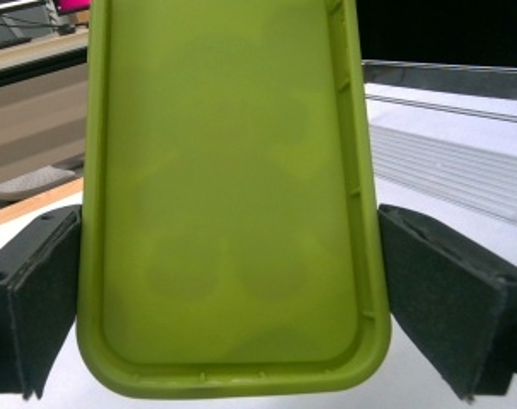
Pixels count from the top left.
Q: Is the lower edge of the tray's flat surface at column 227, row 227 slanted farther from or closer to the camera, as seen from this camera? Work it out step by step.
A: Normal (right, down, forward): x=0.25, y=-0.30, z=-0.92
Result: Closer
